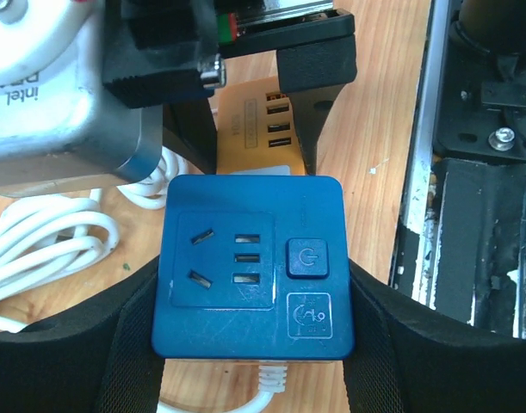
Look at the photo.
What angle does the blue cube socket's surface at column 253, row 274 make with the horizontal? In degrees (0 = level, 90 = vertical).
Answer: 9°
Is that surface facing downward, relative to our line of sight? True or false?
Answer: false
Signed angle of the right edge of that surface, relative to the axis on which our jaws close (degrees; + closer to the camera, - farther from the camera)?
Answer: 0
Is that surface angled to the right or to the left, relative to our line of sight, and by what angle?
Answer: left by 1°
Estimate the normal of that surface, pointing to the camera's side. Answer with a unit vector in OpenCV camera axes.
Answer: x=0.01, y=-0.40, z=-0.92
